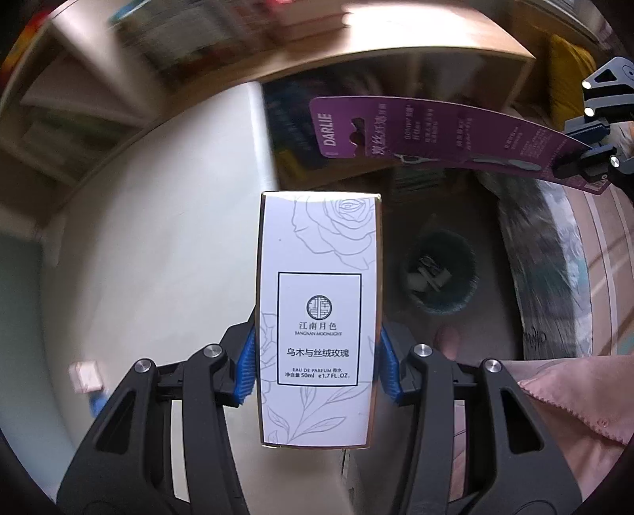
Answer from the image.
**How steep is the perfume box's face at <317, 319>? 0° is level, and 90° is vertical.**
10 deg

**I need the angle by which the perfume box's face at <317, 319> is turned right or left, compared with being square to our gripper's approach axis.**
1 deg left

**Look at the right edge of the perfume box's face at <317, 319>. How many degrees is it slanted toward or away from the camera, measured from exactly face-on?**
0 deg

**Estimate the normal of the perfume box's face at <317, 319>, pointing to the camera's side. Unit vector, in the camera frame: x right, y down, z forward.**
(0.00, -0.12, -0.99)

